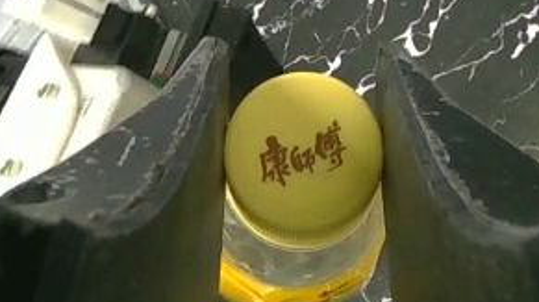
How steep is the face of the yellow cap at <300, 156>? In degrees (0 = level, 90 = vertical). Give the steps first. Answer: Normal (right, down, forward): (0.05, -0.19, -0.98)
Up: (-0.63, -0.22, -0.74)
Result: 43 deg.
